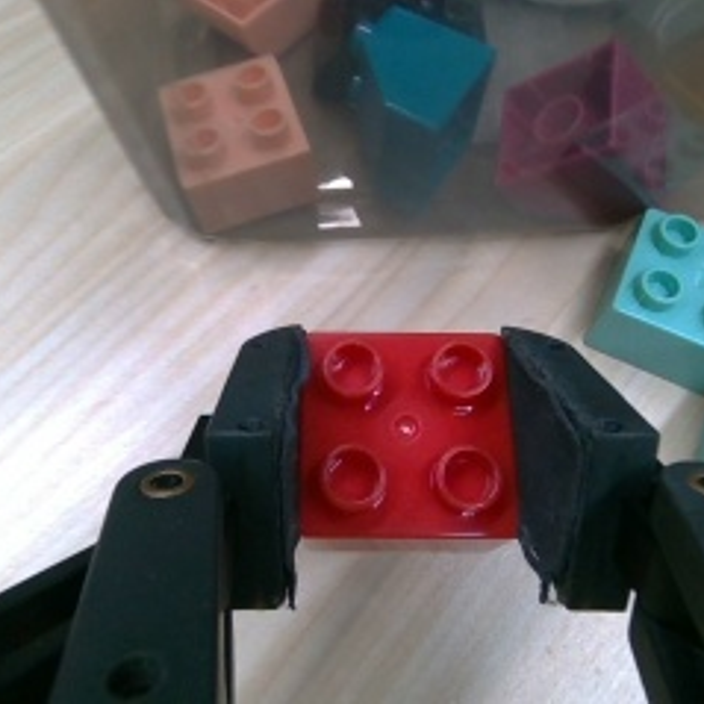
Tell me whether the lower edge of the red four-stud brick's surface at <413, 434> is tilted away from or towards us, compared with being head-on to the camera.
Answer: Towards us.
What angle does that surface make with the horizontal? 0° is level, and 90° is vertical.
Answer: 2 degrees.
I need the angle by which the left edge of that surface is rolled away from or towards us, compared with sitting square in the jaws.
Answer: 1 degree towards us.
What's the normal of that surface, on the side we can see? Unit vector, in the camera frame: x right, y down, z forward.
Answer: x=0.03, y=-0.45, z=-0.89
